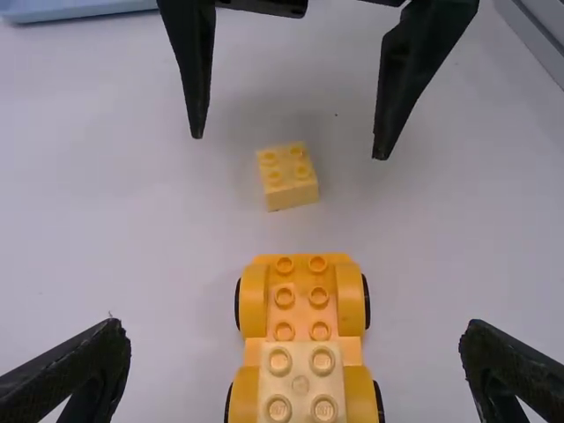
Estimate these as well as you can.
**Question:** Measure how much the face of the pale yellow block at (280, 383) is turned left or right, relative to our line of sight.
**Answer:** left by 5 deg

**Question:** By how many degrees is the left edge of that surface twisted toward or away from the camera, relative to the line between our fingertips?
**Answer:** away by 3 deg

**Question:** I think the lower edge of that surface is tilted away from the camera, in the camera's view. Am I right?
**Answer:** nope

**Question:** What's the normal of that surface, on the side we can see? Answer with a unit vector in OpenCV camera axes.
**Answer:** (-0.08, -0.58, -0.81)

